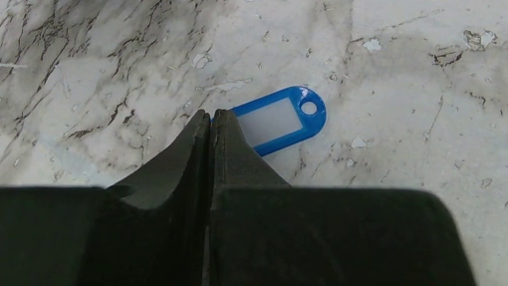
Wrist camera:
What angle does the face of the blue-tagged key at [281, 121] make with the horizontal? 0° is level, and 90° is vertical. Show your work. Normal (right, down, forward): (-0.07, -0.32, -0.95)
Up: (-0.07, -0.32, -0.95)
Result: 0°
